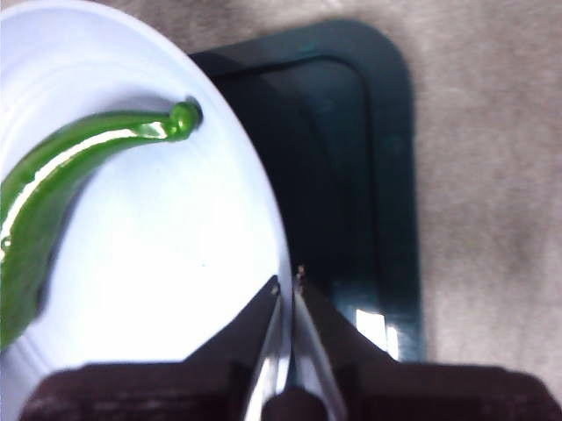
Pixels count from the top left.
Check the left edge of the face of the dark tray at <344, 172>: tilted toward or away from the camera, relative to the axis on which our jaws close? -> Away
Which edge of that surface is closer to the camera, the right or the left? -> Right
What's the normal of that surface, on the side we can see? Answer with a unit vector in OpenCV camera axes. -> x=-0.44, y=0.15, z=-0.89
